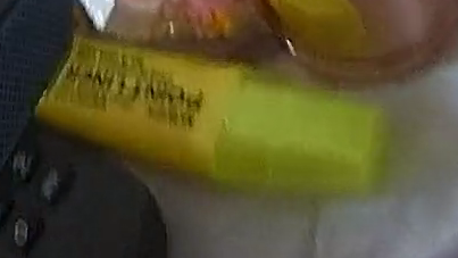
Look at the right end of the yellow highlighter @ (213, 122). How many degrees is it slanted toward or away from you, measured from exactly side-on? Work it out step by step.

Ends: right (385, 155); left (46, 74)
Axis, left to right (right, down, forward): (0.90, 0.20, -0.39)
Result: toward by 26 degrees

